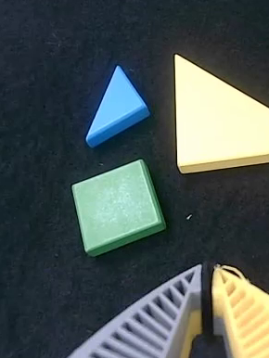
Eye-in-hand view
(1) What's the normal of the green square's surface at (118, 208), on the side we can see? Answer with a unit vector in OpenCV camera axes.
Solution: [-0.32, -0.47, -0.82]
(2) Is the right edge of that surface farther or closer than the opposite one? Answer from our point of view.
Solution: closer
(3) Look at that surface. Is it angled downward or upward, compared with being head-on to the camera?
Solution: up
